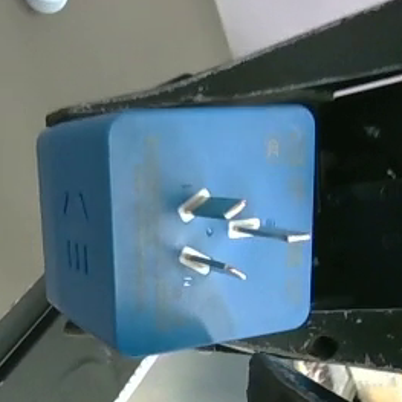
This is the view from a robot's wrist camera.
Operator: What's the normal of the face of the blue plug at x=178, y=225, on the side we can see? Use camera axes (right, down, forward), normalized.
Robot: x=0.55, y=0.04, z=-0.83
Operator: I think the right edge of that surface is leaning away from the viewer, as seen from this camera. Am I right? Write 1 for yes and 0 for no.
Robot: 1
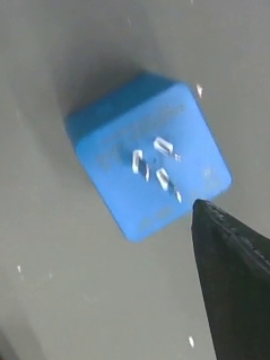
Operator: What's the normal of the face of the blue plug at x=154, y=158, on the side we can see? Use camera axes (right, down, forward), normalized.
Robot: x=0.24, y=0.33, z=-0.91
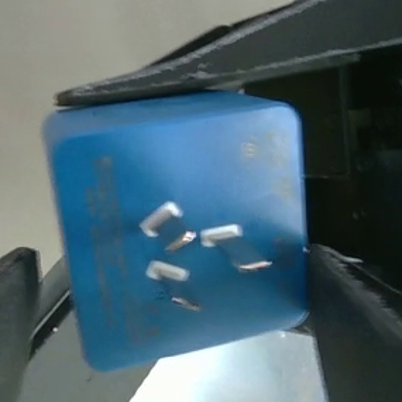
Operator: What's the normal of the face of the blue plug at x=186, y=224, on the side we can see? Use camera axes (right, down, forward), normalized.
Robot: x=0.33, y=0.23, z=-0.92
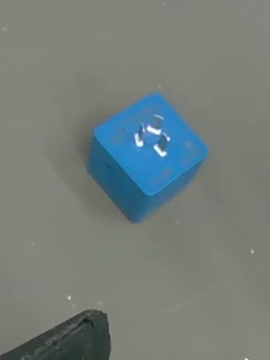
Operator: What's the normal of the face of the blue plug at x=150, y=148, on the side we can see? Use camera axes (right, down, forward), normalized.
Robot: x=0.16, y=-0.38, z=-0.91
